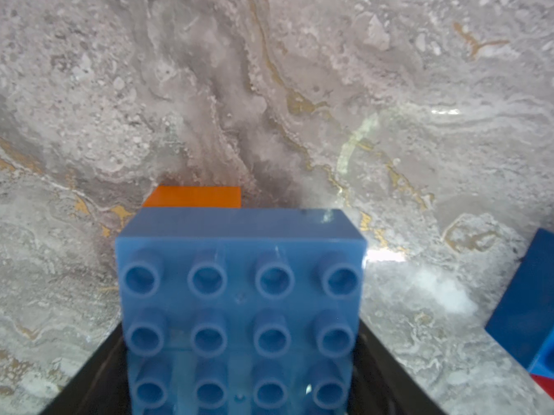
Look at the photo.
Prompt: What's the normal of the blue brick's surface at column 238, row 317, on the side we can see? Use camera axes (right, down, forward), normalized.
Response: [0.14, 0.34, -0.93]

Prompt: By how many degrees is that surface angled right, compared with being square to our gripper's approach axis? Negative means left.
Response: 1

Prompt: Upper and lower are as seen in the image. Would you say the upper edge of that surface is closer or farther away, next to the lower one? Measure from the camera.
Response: closer

